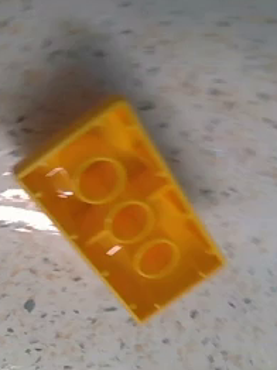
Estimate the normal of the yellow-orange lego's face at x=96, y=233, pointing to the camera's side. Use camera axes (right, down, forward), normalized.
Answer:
x=0.43, y=0.38, z=-0.82
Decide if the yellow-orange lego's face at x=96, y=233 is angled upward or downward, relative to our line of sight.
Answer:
Downward.
